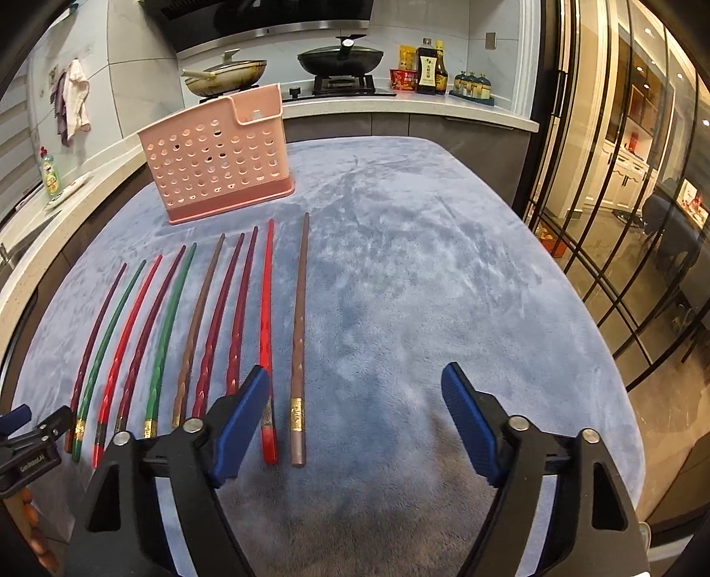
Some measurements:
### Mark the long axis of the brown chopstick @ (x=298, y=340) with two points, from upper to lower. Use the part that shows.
(x=307, y=212) and (x=298, y=467)

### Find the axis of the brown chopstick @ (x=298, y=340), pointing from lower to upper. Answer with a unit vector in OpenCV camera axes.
(-0.09, -0.70, 0.71)

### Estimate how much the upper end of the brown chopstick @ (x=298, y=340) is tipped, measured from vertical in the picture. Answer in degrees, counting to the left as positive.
-2

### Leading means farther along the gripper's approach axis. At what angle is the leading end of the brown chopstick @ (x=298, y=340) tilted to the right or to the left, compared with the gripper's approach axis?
left by 7°

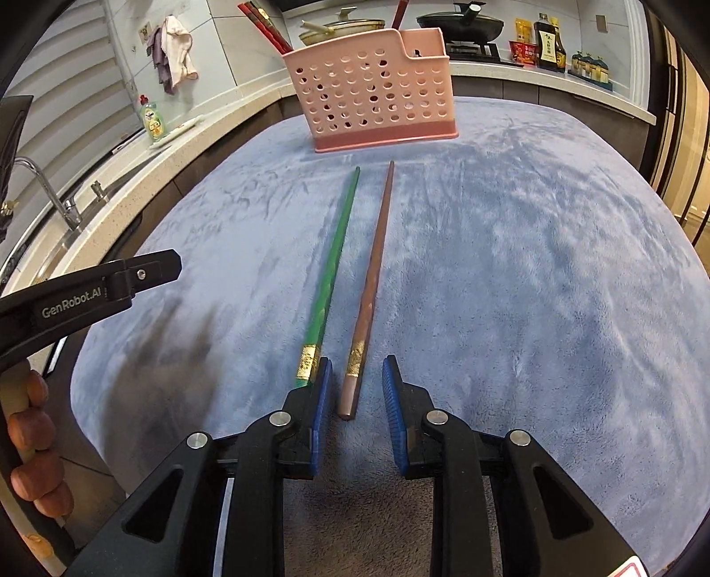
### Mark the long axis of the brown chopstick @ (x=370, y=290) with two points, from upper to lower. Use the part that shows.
(x=392, y=161) and (x=345, y=419)

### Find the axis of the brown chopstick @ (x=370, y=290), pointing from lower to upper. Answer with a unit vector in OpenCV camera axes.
(0.18, -0.77, 0.62)

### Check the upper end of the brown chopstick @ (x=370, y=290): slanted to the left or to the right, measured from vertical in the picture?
right

